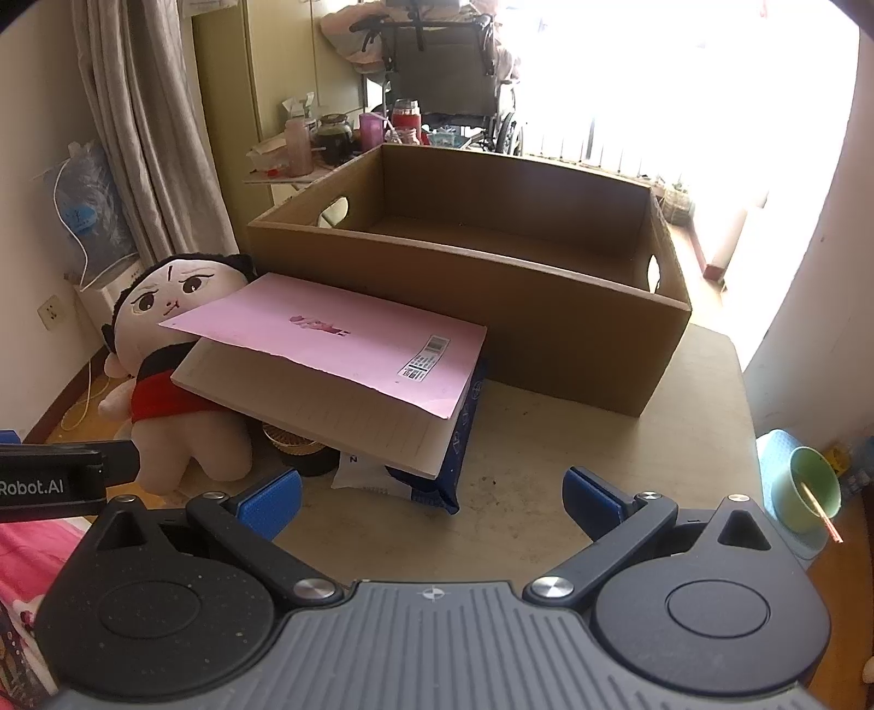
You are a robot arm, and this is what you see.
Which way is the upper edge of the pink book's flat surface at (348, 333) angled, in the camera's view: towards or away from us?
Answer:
away
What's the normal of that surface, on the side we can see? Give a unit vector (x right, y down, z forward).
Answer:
[0.18, -0.87, -0.45]
